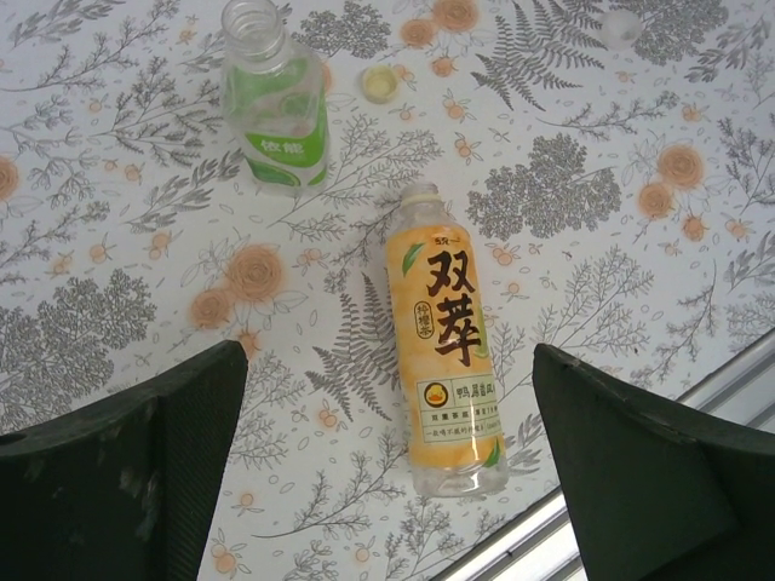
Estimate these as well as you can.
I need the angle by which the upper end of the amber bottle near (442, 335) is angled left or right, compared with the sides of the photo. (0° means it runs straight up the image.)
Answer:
10 deg left
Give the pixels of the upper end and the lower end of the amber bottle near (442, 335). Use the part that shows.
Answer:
(415, 184) and (470, 495)
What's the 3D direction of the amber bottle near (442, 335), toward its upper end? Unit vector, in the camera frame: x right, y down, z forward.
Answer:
(-0.15, -0.97, 0.20)
